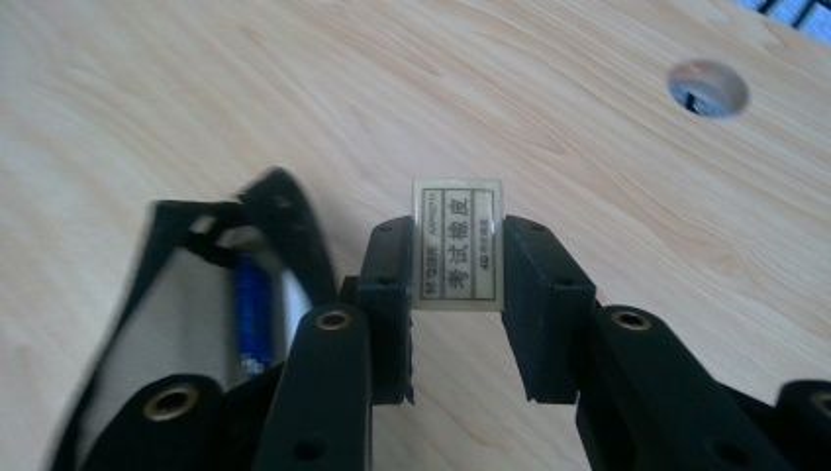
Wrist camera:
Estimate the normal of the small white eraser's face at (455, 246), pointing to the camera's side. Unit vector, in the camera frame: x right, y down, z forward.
(0.00, -0.27, -0.96)
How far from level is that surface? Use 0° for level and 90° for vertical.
9°
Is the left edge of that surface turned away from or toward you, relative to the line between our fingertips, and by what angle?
0°
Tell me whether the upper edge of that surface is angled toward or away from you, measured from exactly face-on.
Away
